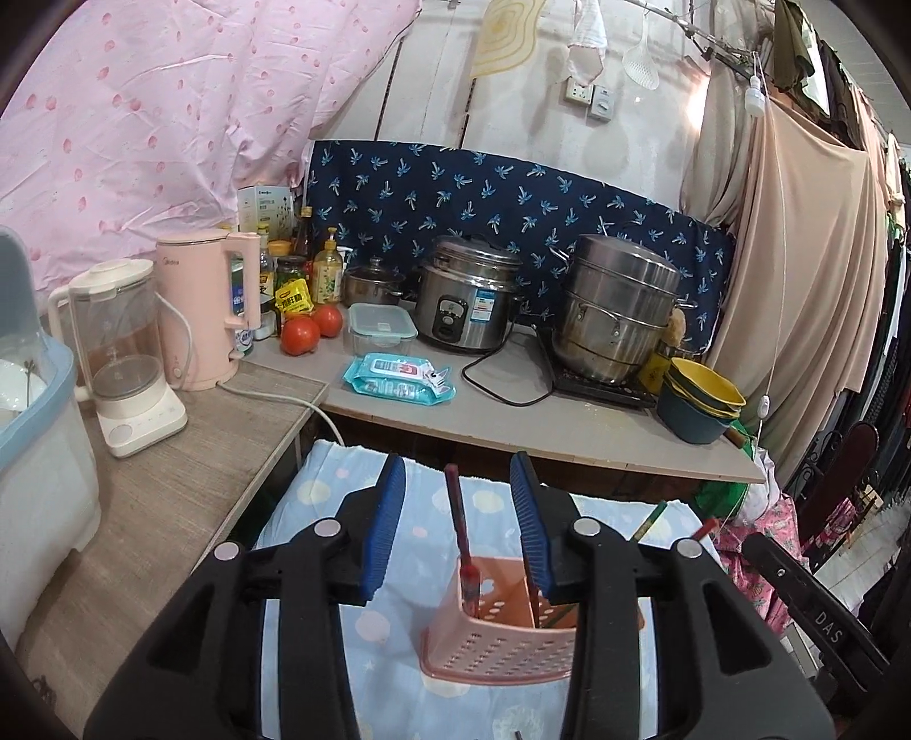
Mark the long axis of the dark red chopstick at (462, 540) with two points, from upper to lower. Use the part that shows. (449, 463) and (476, 615)
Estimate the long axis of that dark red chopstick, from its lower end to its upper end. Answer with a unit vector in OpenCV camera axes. x=-0.14, y=-0.96, z=-0.23
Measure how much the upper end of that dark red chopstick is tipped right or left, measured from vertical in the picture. 10 degrees left
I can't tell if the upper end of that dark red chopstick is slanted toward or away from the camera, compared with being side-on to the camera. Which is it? toward
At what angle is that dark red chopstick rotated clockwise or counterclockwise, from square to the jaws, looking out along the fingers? 8 degrees counterclockwise
